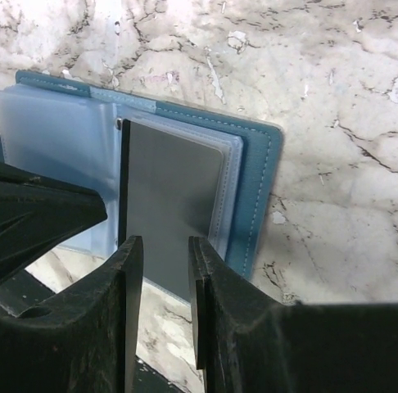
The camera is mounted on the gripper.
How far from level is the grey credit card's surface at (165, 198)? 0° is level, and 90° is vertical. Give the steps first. Normal (right, down, forward): x=-0.47, y=0.36, z=-0.81
Up: x=-0.51, y=0.34, z=-0.79
Result: 3°.
